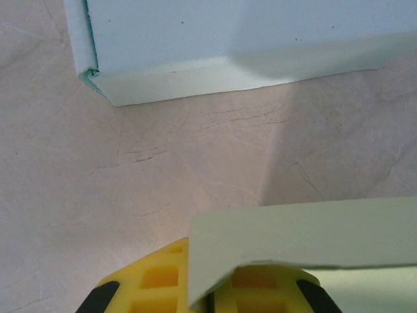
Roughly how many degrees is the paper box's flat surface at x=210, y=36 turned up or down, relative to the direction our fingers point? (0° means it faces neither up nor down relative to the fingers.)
26 degrees up
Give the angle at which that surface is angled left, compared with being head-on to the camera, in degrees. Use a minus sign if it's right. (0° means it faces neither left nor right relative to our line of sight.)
-9
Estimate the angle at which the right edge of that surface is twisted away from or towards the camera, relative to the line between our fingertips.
7 degrees away
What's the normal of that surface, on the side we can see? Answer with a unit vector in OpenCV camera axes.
[0.13, 0.00, -0.99]
